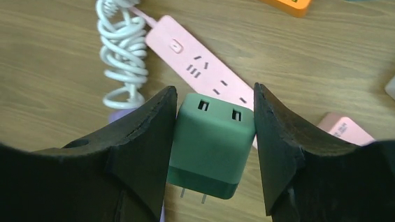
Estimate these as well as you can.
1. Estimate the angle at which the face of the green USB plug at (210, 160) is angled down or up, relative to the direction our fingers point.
up by 37°
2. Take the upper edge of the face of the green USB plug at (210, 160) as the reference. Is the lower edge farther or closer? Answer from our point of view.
farther
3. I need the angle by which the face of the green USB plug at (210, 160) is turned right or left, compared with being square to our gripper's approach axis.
left by 6°
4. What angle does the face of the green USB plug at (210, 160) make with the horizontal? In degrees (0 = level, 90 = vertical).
24°
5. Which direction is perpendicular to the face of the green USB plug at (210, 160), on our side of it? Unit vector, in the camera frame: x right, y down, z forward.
(-0.18, 0.41, -0.89)
